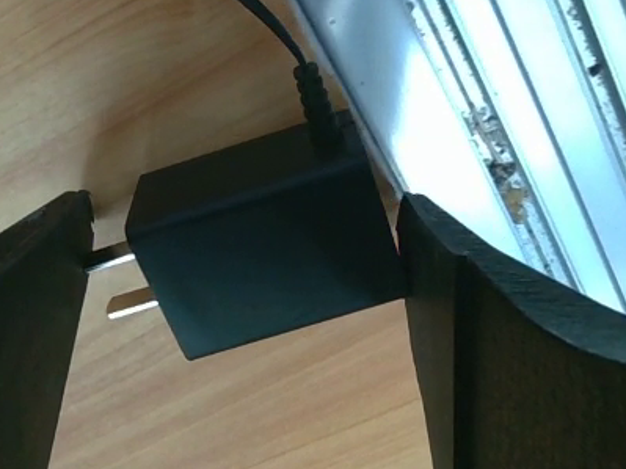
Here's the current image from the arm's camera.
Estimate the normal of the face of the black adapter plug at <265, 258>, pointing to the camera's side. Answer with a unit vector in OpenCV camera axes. (0.11, 0.52, -0.85)
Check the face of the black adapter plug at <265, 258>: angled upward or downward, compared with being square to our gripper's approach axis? Up
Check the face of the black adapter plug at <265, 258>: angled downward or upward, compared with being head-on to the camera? Down
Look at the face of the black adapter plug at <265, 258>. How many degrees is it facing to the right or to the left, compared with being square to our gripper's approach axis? Right by 4°
